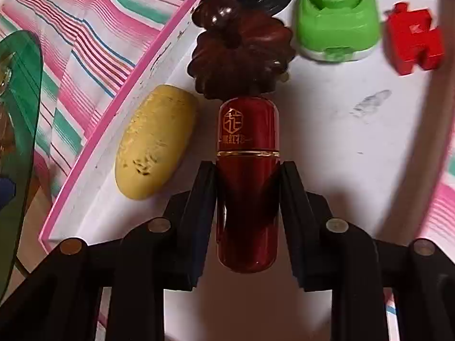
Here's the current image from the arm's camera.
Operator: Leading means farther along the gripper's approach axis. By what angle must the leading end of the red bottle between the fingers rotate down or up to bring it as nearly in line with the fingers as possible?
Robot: turn it 63 degrees down
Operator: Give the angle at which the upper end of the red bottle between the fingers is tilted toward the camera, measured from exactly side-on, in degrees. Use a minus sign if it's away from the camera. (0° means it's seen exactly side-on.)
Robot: 7
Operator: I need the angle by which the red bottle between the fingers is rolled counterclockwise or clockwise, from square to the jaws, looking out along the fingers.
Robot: 1 degree clockwise
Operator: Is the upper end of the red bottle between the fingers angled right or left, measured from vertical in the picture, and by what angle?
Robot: 1 degree right
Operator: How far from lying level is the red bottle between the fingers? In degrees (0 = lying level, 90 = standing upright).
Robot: 15 degrees
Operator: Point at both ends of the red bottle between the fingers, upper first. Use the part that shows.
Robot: (249, 96) and (244, 273)
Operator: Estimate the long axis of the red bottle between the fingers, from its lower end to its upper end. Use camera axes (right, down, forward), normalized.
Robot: [0.03, -1.00, -0.06]
